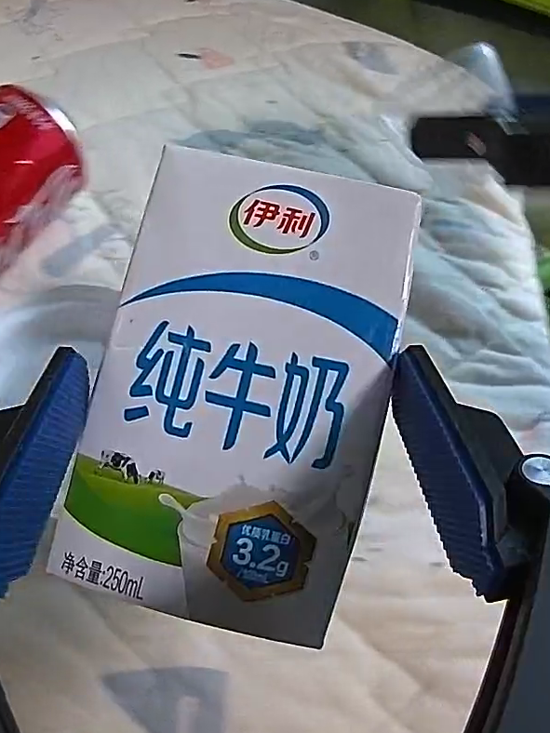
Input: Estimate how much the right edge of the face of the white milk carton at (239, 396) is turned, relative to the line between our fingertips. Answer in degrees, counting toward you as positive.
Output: 4
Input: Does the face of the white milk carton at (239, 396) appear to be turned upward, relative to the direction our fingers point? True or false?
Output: True.
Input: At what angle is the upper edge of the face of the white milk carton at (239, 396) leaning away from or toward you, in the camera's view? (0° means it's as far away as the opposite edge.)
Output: Away from me by 6 deg.
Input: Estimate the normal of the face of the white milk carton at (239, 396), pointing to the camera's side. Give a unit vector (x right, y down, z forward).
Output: (0.00, -0.16, -0.99)
